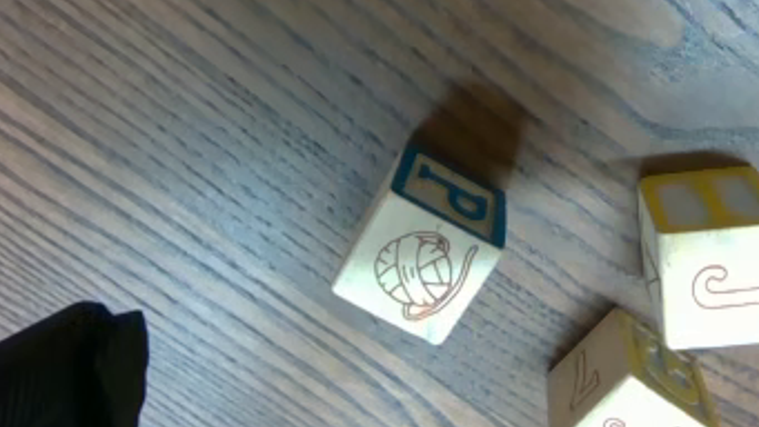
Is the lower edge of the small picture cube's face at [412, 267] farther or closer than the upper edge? Farther
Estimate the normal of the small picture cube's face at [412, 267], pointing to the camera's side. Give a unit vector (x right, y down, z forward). [-0.17, 0.43, -0.89]
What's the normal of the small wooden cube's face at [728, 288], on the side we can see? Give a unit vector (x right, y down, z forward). [-0.17, 0.43, -0.89]
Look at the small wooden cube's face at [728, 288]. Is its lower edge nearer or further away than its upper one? Further away
